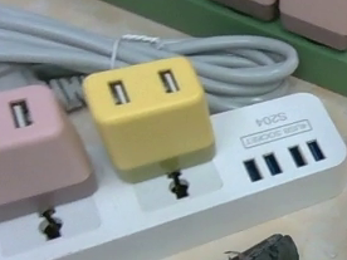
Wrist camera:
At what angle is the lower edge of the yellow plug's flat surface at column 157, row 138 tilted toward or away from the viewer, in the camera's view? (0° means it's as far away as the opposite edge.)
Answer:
away by 50°
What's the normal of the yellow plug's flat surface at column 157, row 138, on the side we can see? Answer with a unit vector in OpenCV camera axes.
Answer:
[0.26, 0.73, -0.63]
